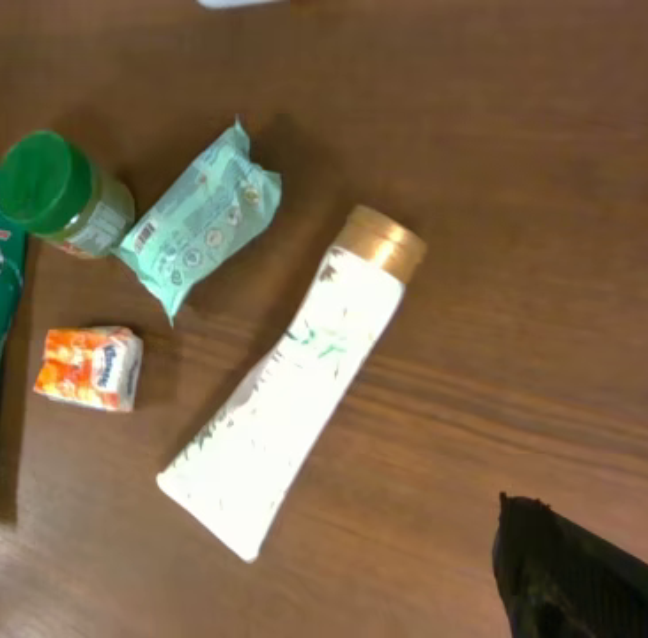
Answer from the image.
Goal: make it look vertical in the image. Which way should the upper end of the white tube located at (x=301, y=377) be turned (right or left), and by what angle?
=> turn it 33° left
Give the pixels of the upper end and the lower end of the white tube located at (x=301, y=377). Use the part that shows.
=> (x=399, y=224) and (x=202, y=528)
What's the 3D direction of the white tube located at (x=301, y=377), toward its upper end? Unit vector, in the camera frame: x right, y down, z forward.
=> (0.53, -0.84, -0.06)
